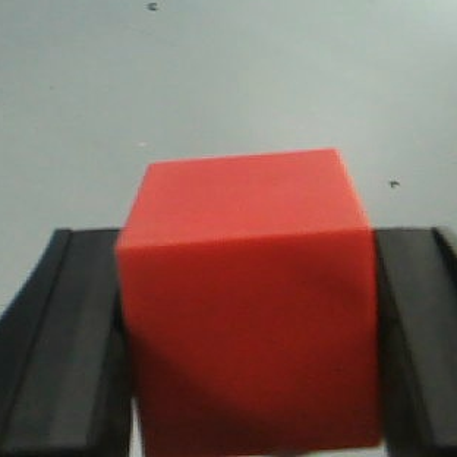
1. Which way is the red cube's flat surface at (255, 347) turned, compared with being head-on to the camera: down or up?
down
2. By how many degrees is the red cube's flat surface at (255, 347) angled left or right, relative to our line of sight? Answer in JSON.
{"direction": "right", "degrees": 4}
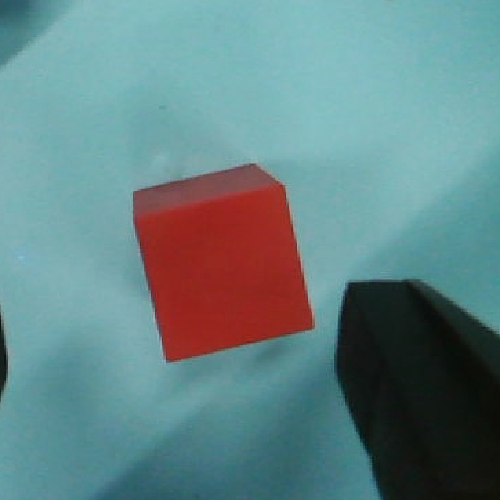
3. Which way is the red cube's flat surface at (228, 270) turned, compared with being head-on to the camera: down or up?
down
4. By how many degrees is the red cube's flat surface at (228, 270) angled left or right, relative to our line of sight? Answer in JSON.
{"direction": "right", "degrees": 11}
